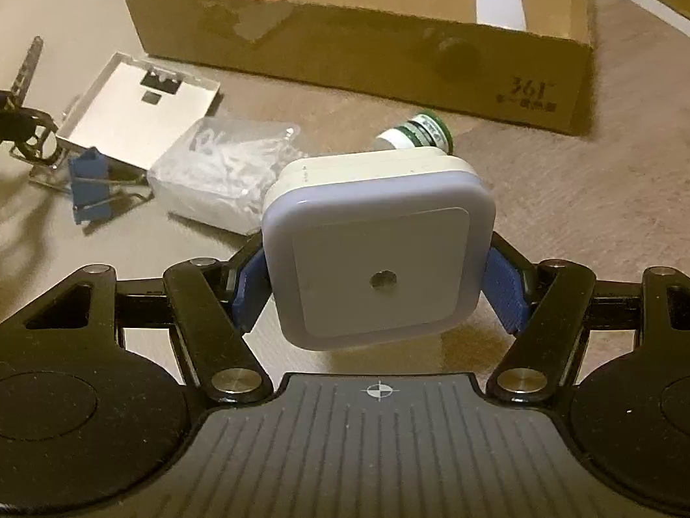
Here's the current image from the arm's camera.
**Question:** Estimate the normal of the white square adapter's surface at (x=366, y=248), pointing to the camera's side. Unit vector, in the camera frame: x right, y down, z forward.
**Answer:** [0.10, 0.67, -0.74]

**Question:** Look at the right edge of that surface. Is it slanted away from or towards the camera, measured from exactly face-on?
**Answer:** Away.

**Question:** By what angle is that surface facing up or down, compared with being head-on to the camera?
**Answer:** Down by 41°.

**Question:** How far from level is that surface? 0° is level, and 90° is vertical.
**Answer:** 73°.

